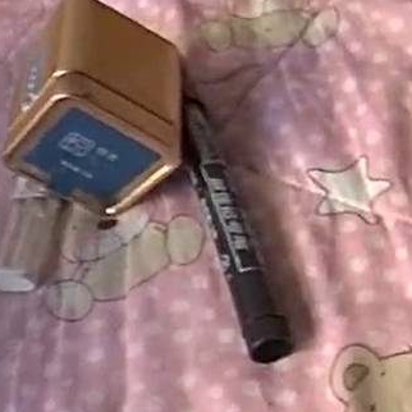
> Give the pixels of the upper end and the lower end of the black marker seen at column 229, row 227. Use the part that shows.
column 179, row 96 and column 269, row 362
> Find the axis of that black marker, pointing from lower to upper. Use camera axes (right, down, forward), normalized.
(-0.24, -0.73, 0.65)
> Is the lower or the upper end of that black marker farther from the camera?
Upper
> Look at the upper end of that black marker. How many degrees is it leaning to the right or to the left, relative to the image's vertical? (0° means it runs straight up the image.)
19 degrees left
